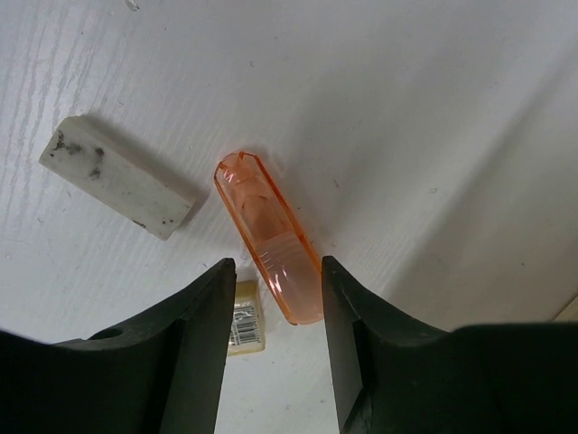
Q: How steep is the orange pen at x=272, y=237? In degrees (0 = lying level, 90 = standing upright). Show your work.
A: Ends: lower x=318, y=320; upper x=227, y=155
Axis, upper to lower (right, down, forward): x=0.47, y=0.87, z=0.12
Up: x=0.10, y=0.37, z=-0.92
Result: 15°.
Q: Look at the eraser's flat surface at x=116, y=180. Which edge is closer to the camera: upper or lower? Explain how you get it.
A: Normal (right, down, forward): x=0.16, y=0.34, z=-0.93
Result: Upper.
